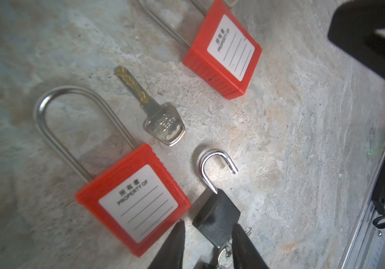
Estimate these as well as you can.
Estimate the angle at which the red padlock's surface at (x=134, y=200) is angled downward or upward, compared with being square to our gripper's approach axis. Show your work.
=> Normal (right, down, forward): x=0.36, y=0.02, z=-0.93
Fingers: x=0.08, y=-0.40, z=0.91
Result: upward by 22°
